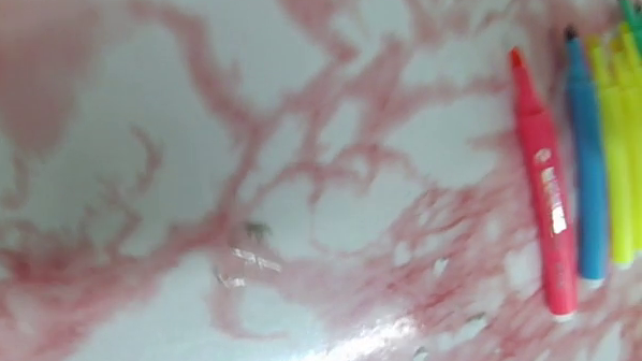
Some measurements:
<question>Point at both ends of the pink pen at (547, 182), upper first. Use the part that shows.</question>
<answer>(512, 49) and (561, 318)</answer>
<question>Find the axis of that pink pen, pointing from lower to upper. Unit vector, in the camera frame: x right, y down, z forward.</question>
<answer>x=-0.34, y=-0.92, z=-0.18</answer>
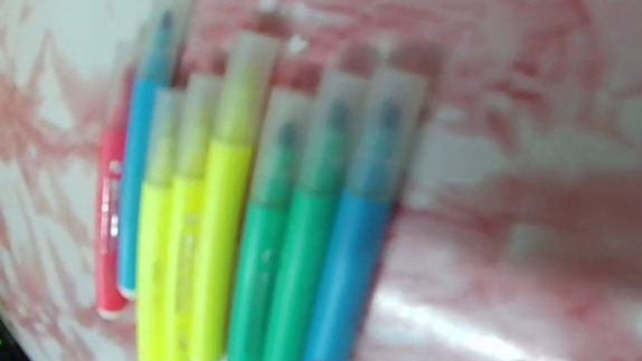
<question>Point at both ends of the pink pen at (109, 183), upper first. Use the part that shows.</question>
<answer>(128, 50) and (107, 318)</answer>
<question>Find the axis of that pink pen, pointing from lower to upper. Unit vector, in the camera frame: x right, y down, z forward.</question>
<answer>x=0.24, y=-0.93, z=-0.28</answer>
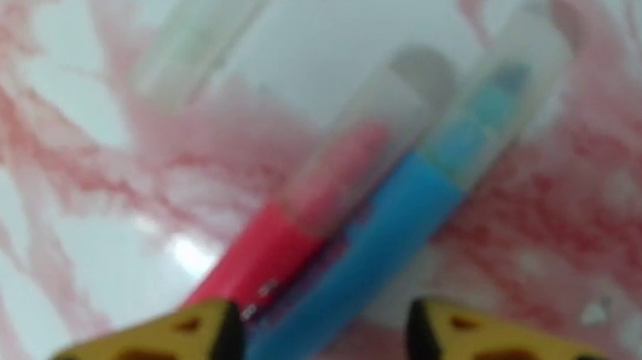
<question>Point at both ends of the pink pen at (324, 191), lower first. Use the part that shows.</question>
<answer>(206, 322) and (438, 53)</answer>
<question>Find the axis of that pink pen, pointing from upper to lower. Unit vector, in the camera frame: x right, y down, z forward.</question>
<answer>x=-0.65, y=0.76, z=0.01</answer>
